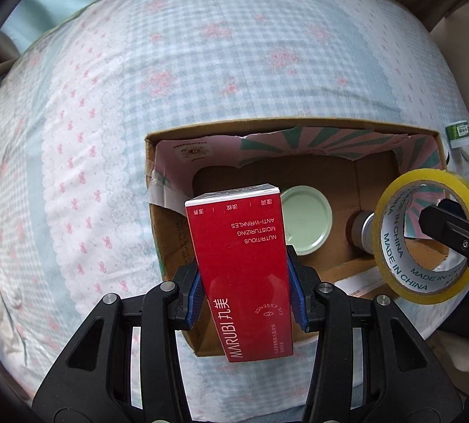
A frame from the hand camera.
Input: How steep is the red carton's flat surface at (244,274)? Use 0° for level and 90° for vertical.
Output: 9 degrees
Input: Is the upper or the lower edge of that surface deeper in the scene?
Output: Lower
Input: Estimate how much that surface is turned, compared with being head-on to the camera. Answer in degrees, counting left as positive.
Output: 0
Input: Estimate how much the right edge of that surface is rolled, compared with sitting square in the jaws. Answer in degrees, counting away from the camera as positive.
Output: 0
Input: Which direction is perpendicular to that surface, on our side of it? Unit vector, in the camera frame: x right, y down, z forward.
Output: [-0.05, 0.18, -0.98]
